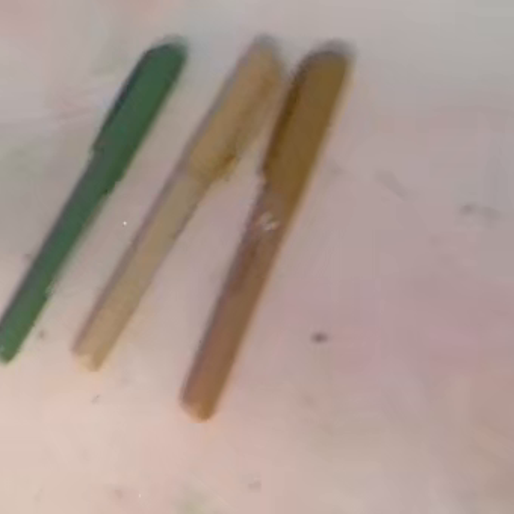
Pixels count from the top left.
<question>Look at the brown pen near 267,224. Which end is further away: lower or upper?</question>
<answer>the upper end</answer>
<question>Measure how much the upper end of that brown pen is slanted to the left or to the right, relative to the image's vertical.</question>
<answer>21 degrees to the right</answer>
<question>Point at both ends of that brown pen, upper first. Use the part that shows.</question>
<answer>335,43 and 194,416</answer>
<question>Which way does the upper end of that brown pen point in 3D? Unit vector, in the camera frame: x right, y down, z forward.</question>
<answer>[0.43, -0.88, 0.19]</answer>
